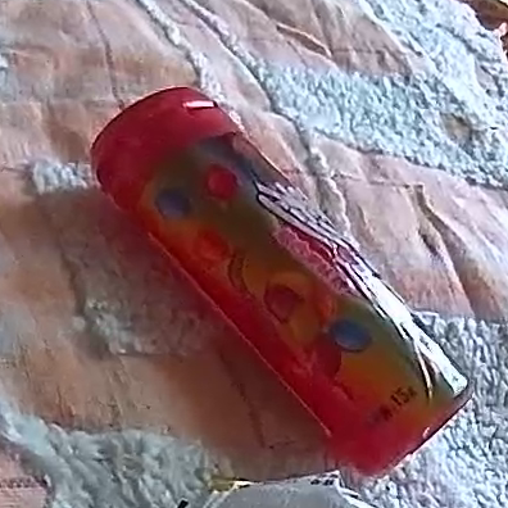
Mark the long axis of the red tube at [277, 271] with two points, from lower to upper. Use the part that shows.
[422, 446] and [132, 100]
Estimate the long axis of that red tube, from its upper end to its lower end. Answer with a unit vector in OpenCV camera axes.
[0.62, 0.74, -0.26]
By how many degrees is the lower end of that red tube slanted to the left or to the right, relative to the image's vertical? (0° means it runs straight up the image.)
40 degrees right
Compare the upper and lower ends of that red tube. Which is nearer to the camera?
Lower
